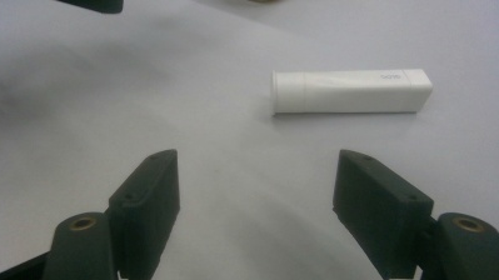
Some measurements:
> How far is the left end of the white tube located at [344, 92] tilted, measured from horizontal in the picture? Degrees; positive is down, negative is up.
0
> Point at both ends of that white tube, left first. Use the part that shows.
[271, 93] and [431, 92]
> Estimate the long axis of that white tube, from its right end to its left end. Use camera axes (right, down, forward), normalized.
[-1.00, 0.00, -0.03]
